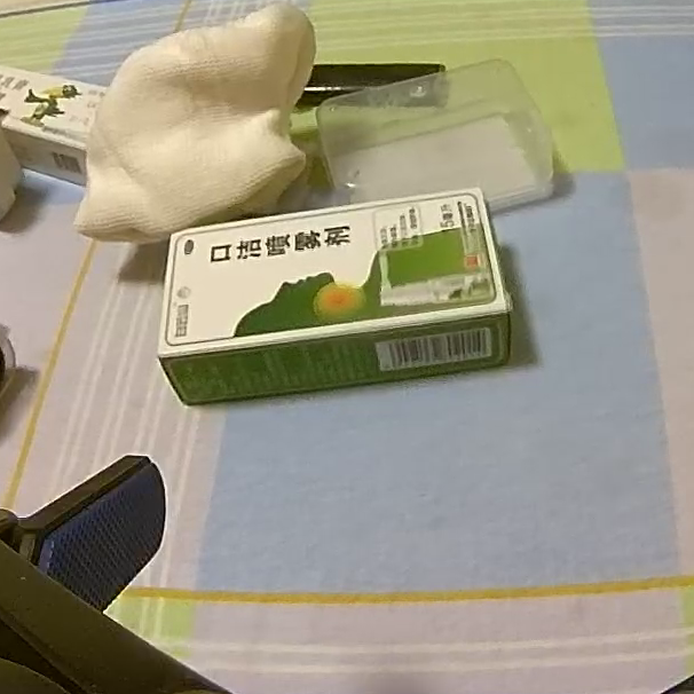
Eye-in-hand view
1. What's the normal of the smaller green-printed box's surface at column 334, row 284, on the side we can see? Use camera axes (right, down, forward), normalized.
[-0.16, -0.56, -0.81]
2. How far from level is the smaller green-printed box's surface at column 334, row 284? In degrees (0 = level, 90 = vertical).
1°
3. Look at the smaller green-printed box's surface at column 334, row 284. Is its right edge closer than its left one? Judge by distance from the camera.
yes
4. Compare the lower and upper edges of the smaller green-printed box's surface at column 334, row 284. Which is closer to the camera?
the lower edge
